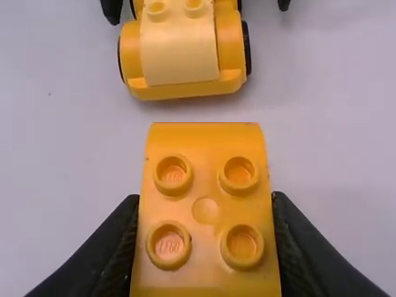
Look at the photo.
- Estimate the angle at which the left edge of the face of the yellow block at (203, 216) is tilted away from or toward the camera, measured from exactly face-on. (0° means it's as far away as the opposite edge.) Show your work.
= Normal (right, down, forward): [-0.05, -0.41, -0.91]
Result: away by 2°
